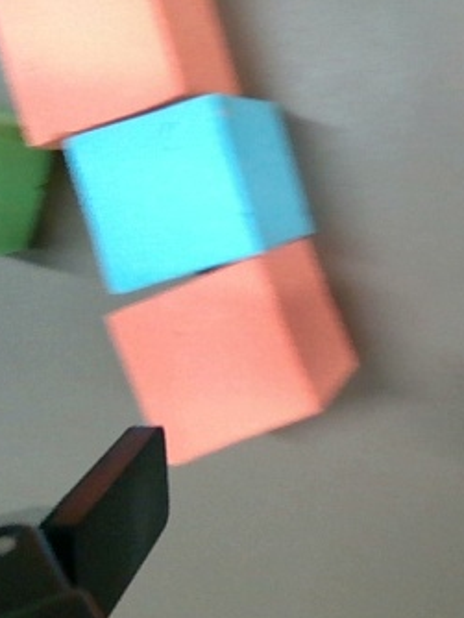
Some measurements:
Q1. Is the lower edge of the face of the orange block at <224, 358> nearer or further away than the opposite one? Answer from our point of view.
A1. Further away

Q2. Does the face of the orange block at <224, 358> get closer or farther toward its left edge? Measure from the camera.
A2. Farther

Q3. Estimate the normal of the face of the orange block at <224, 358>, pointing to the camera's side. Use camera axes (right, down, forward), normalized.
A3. x=-0.36, y=0.20, z=-0.91

